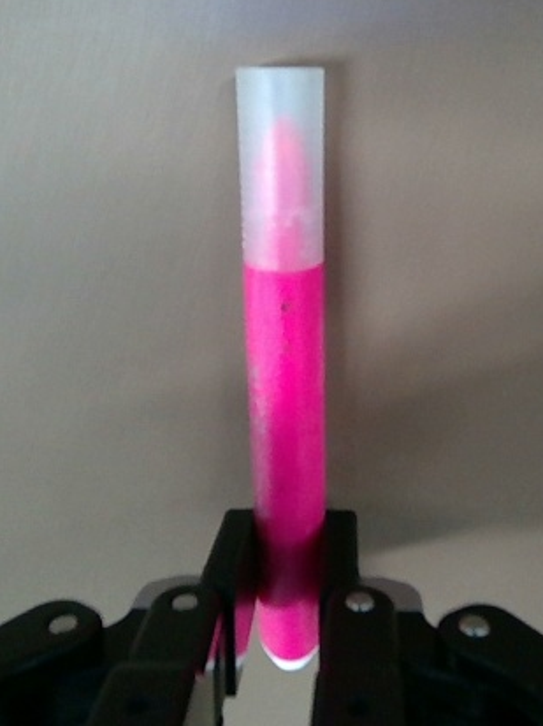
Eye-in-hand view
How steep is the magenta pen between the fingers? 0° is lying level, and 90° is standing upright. 8°
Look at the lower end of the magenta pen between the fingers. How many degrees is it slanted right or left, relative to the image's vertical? Right by 1°
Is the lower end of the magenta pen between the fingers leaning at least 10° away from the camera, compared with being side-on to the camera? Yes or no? Yes
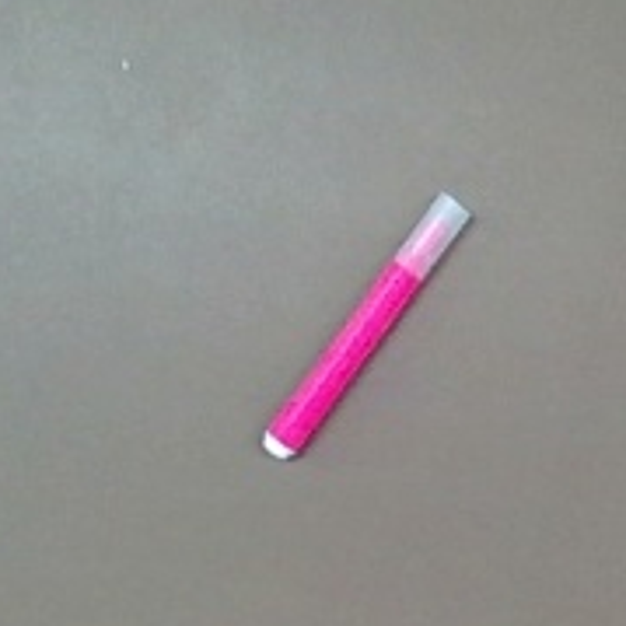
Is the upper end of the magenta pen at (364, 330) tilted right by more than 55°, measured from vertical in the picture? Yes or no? No
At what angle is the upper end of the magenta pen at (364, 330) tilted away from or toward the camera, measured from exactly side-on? Away by 1°
